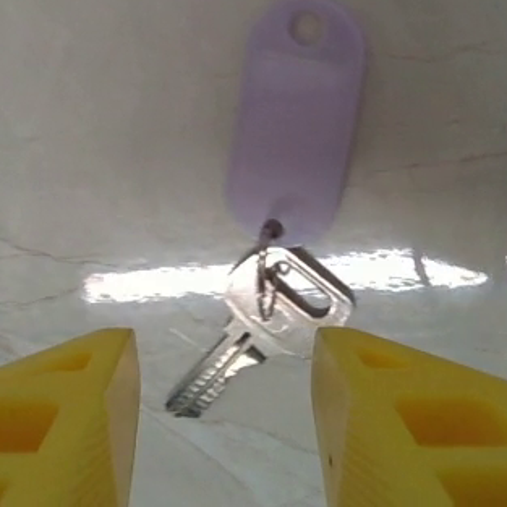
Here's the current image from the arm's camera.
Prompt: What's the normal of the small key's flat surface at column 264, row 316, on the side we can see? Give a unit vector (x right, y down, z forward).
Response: [-0.25, 0.42, -0.87]

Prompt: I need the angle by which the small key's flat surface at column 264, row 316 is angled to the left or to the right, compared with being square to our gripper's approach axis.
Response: To the left by 18 deg.

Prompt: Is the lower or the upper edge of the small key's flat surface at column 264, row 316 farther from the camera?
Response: The lower edge.

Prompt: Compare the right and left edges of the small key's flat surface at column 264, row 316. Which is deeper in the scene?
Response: The left edge.

